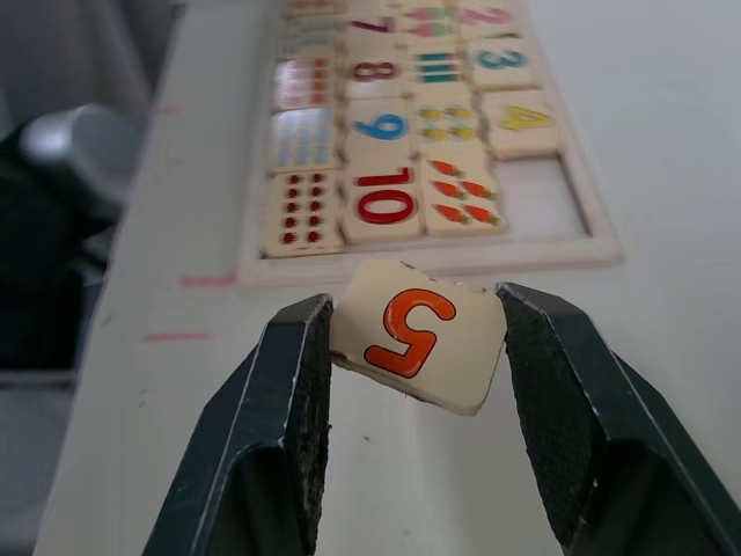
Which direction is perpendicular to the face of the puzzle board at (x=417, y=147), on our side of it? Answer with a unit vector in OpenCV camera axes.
x=-0.06, y=-0.49, z=-0.87

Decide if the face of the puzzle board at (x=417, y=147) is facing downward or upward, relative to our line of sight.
Up.

